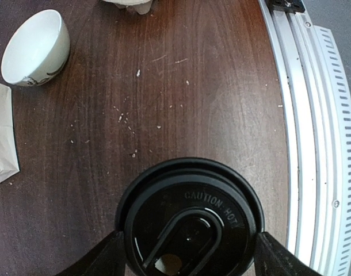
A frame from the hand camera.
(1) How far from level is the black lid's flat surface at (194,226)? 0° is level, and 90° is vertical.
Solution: 0°.
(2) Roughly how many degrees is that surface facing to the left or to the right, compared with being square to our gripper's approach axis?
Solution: 1° left.
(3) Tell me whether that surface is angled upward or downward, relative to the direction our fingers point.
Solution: Up.
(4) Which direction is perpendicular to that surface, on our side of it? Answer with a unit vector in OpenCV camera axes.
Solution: [-0.09, -0.13, -0.99]
